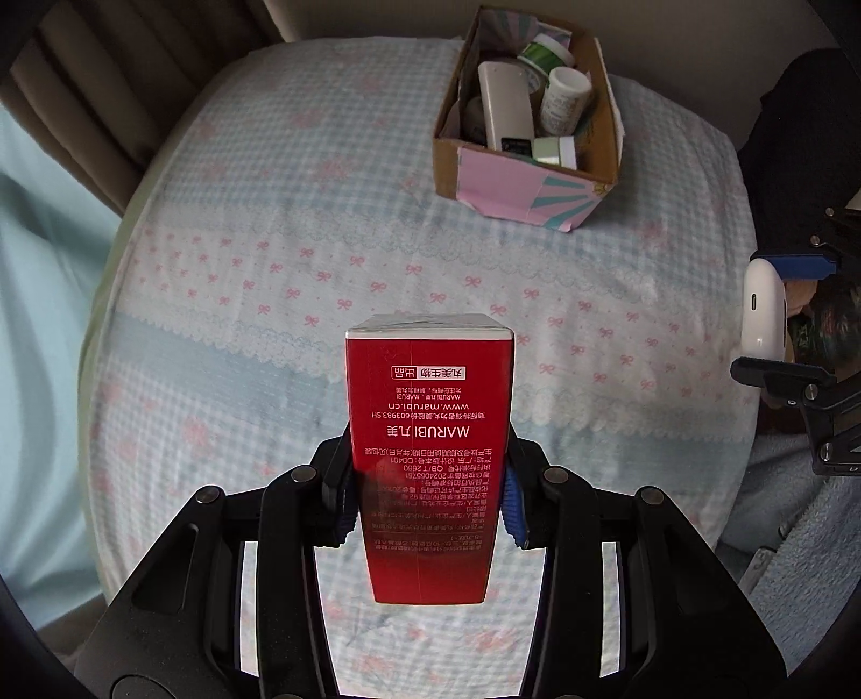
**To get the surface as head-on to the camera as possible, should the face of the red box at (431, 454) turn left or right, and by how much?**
Turn it left by 1°

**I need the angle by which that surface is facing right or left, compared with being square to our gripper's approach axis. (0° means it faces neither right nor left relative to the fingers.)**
0°

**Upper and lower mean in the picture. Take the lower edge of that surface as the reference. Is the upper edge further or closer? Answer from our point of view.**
Closer

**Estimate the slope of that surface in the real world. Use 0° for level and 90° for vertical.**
18°

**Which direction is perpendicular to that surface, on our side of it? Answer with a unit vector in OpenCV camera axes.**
[0.01, 0.18, -0.98]

